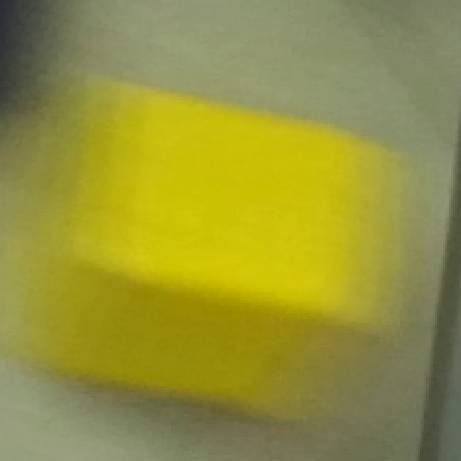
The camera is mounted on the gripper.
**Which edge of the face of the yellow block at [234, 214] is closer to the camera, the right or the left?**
Left

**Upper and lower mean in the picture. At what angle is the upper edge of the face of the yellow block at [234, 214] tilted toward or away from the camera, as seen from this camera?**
18 degrees away

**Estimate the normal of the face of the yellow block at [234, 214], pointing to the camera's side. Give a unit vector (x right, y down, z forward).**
x=0.42, y=-0.27, z=-0.87

